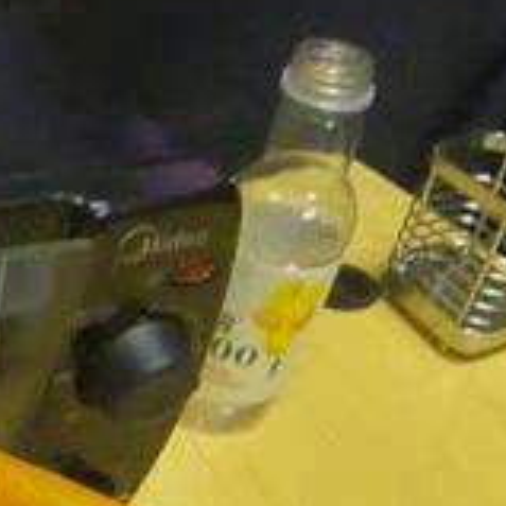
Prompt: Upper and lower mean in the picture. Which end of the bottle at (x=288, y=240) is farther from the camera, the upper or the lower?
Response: the lower end

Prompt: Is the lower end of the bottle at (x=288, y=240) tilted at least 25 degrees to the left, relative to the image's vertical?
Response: nope

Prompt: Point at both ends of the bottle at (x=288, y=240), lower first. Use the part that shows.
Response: (x=218, y=435) and (x=335, y=39)

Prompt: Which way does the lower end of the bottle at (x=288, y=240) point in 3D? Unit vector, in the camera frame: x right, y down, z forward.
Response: [-0.22, 0.89, 0.39]

